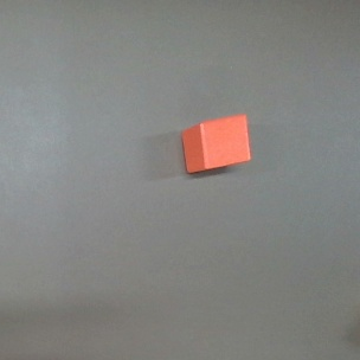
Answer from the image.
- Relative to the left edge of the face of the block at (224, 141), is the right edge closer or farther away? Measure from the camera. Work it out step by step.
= Normal (right, down, forward): (0.35, -0.03, -0.94)
Result: Farther away.
